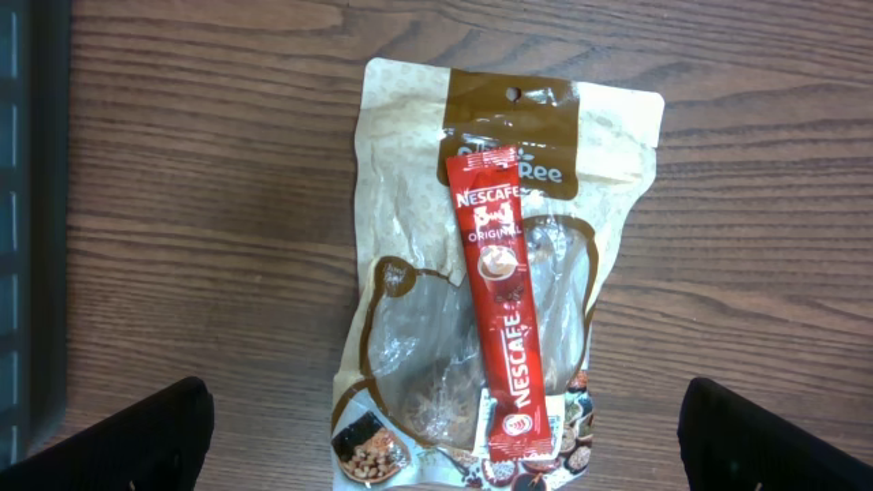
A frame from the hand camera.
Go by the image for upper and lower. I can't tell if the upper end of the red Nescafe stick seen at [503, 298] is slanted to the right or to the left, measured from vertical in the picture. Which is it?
left

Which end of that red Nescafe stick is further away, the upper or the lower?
lower

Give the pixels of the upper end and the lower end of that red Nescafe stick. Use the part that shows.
[476, 152] and [531, 458]

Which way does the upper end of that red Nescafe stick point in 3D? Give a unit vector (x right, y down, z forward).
(-0.19, -0.97, -0.12)

